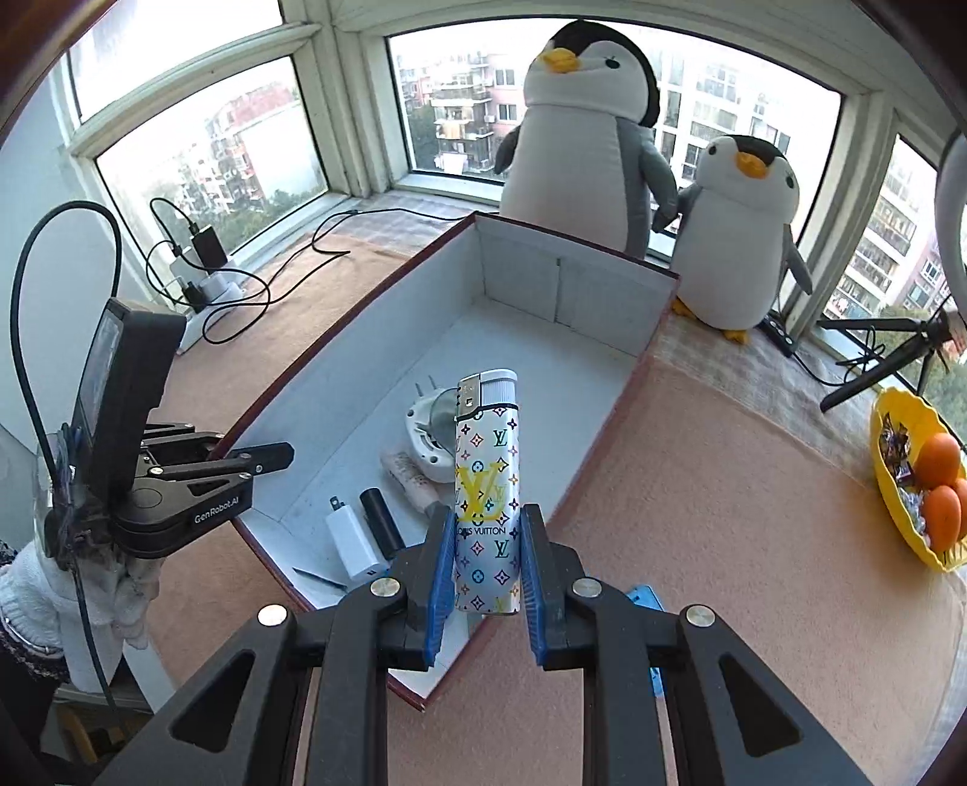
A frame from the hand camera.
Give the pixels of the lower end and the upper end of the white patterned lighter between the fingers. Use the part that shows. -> x=486, y=614 and x=488, y=369
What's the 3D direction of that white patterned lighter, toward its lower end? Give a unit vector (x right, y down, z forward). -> x=-0.01, y=0.93, z=-0.37
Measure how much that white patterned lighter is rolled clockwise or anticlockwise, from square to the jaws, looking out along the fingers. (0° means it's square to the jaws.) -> 0 degrees
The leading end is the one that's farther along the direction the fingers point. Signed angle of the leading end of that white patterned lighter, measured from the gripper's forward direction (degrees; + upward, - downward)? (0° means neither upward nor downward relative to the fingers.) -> 58
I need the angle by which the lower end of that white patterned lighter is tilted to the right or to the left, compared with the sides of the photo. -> 0 degrees
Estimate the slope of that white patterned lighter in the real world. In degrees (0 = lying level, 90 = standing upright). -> 15 degrees
